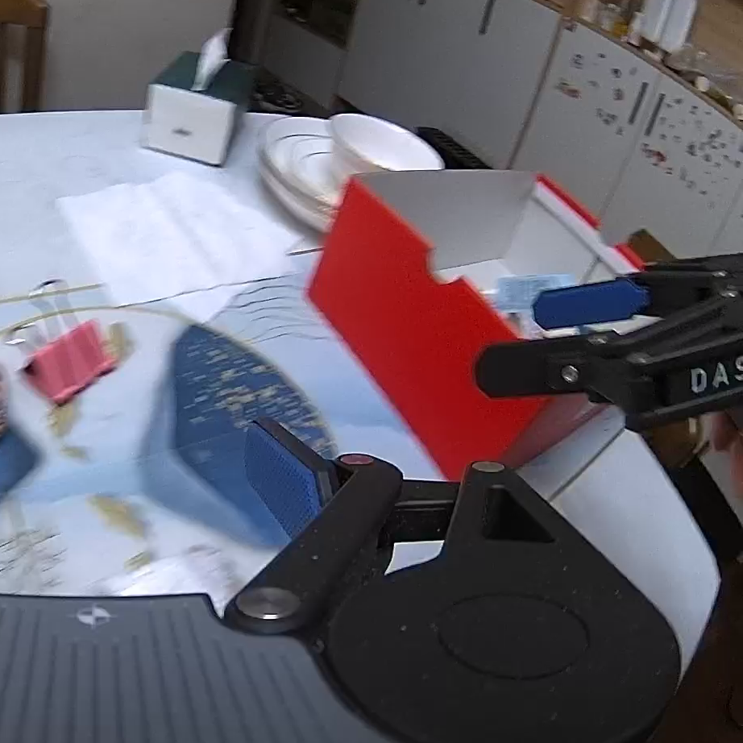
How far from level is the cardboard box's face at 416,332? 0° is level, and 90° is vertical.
90°
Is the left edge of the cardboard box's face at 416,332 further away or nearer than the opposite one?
further away
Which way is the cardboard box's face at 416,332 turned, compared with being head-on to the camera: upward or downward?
downward
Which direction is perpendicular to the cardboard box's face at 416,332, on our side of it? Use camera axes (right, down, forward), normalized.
(-0.72, 0.19, -0.67)
